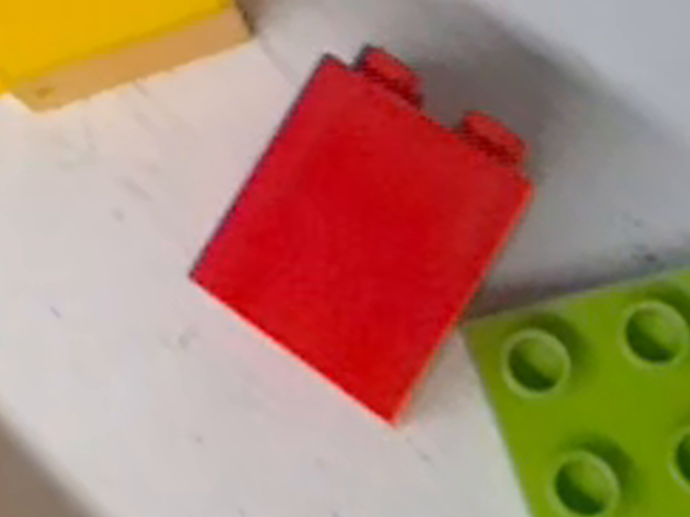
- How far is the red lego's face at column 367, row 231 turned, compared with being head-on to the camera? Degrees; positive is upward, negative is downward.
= 4
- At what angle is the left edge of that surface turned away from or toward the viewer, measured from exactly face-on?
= 1° away.
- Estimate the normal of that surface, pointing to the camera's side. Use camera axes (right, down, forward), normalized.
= x=-0.02, y=-0.05, z=-1.00
